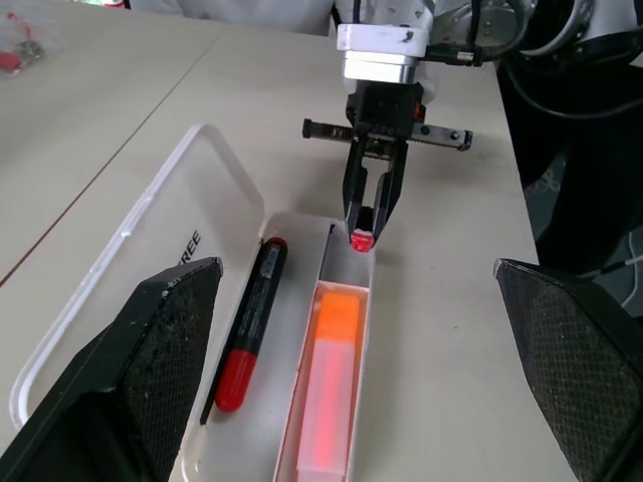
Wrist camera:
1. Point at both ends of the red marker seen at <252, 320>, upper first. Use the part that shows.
<277, 237> and <225, 411>
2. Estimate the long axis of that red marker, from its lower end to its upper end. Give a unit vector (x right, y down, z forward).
(0.16, -0.76, 0.63)
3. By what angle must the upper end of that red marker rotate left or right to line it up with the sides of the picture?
Turn it 17° left
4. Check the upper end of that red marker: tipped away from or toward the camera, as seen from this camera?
Away from the camera
